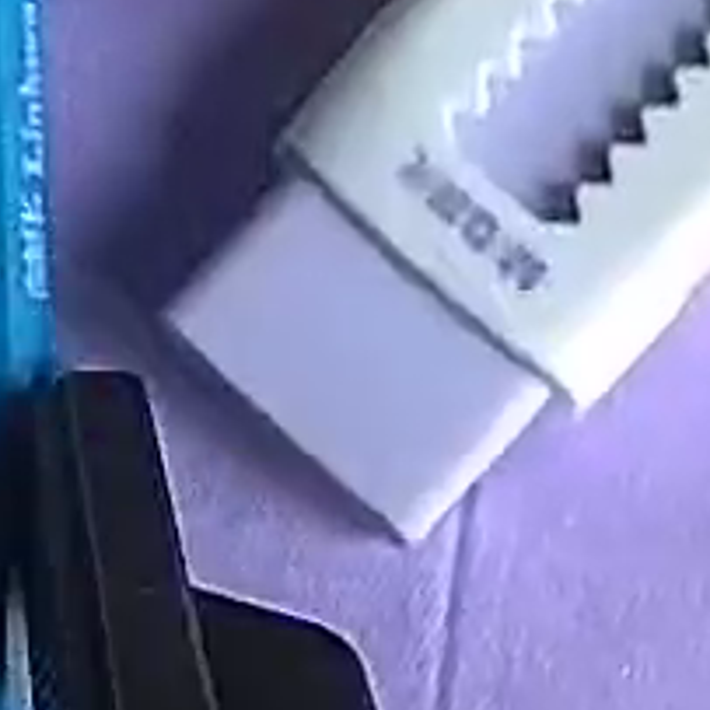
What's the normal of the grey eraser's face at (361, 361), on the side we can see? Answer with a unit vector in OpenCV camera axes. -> x=0.02, y=0.01, z=-1.00
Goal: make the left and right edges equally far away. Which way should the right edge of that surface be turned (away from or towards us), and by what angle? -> Turn it towards us by 1 deg.
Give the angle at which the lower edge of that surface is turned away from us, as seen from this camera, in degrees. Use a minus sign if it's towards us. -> 1
